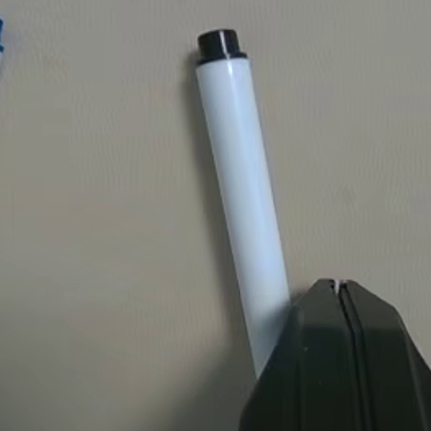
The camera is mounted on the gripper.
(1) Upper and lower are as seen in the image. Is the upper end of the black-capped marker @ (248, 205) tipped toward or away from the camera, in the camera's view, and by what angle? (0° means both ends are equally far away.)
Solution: 3° toward
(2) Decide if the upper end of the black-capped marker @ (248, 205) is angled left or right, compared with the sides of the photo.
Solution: Left
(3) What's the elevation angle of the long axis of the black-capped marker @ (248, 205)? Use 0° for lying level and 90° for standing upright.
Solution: 1°
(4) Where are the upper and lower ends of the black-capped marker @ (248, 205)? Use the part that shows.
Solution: (216, 30) and (278, 372)
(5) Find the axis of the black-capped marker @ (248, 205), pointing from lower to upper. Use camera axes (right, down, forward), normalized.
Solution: [-0.18, -0.98, -0.06]
